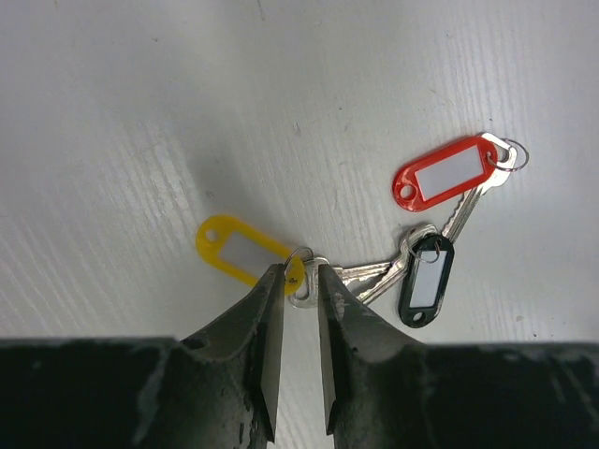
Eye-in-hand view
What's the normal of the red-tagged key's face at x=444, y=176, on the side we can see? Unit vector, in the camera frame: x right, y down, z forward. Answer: (0.12, 0.31, -0.94)
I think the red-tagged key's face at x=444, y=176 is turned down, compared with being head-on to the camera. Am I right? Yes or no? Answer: Yes
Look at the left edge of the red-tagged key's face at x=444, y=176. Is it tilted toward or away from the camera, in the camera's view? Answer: Toward the camera
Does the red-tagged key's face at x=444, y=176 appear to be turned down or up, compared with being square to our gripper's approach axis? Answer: Up
